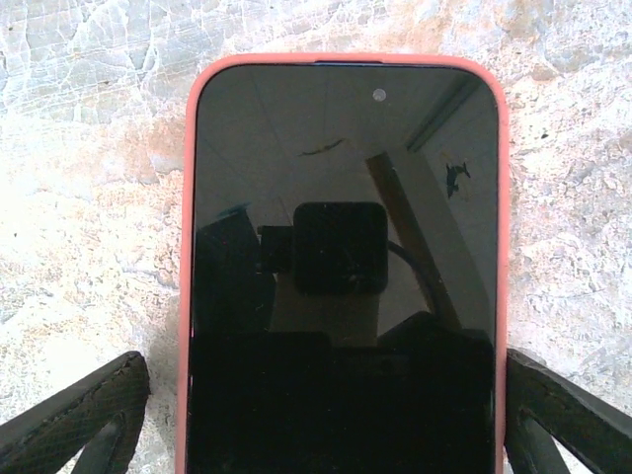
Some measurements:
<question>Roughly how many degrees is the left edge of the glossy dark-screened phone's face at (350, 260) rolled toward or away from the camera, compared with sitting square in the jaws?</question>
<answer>Toward the camera by 1°.</answer>
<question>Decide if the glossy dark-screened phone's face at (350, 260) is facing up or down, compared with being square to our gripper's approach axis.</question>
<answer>Up.</answer>
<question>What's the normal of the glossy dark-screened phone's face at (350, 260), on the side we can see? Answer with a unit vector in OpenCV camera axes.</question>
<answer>[0.01, -0.05, -1.00]</answer>
